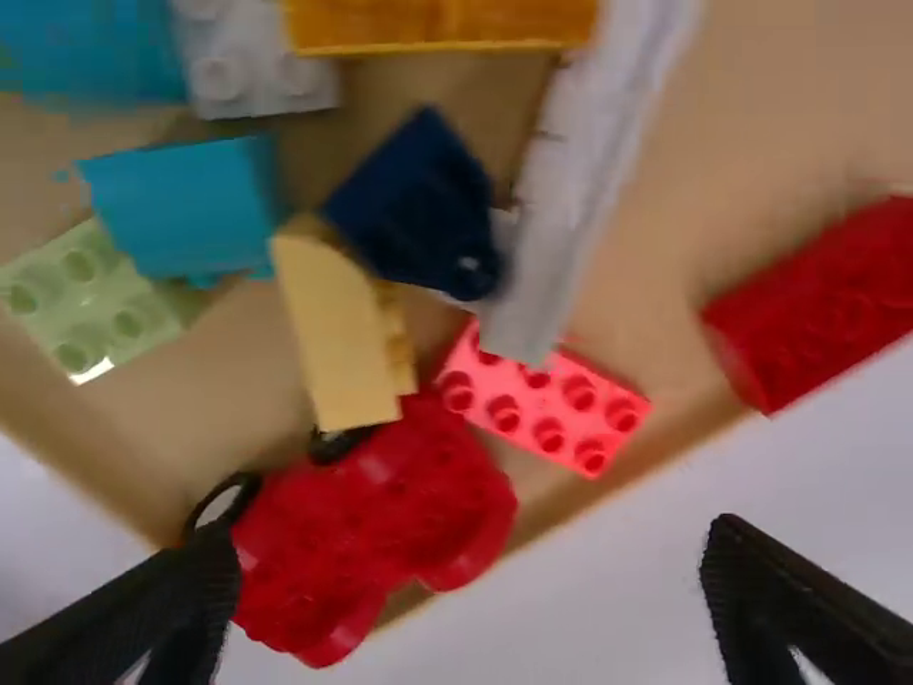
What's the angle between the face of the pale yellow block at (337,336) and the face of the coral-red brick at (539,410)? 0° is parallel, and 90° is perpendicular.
7°.
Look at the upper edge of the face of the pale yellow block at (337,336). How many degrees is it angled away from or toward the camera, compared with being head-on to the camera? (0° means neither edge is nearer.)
Toward by 23°.
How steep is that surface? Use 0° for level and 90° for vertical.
3°.
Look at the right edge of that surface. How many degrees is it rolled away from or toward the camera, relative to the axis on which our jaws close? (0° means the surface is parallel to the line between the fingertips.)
Away by 4°.
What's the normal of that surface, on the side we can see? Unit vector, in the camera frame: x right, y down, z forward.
x=0.06, y=0.40, z=-0.91
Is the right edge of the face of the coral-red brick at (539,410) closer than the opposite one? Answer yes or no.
No.
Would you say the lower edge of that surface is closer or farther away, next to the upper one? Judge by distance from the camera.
Farther away.
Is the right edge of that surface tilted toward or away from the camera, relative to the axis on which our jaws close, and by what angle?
Away by 10°.
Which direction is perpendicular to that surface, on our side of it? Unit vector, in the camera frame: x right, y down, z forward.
x=0.15, y=0.33, z=-0.93
